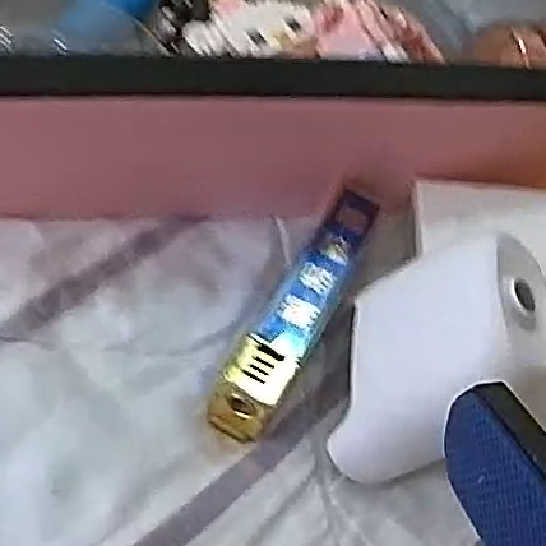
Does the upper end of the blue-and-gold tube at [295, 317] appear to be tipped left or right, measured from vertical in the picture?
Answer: Right.
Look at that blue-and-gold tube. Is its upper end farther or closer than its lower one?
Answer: Farther.
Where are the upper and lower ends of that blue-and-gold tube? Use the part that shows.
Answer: [363, 196] and [224, 435]
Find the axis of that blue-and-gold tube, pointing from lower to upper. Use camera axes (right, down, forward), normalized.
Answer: x=0.42, y=-0.68, z=0.60
